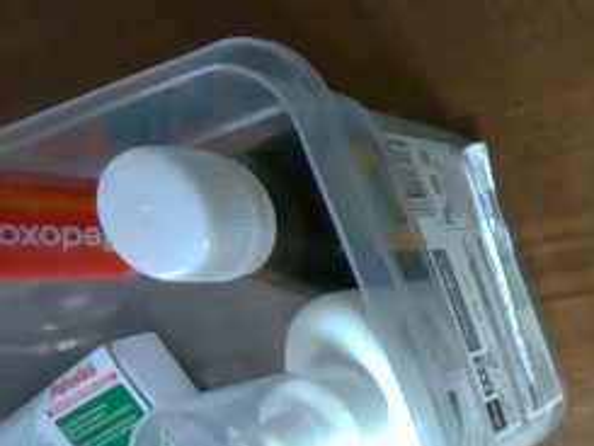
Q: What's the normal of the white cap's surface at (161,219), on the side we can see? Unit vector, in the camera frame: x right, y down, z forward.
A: [-0.58, 0.04, -0.81]
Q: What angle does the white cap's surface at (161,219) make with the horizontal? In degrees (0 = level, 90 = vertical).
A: 4 deg
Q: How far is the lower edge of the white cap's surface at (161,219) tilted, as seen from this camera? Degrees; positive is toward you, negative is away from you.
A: -4
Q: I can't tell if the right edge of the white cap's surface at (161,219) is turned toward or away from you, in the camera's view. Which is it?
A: toward
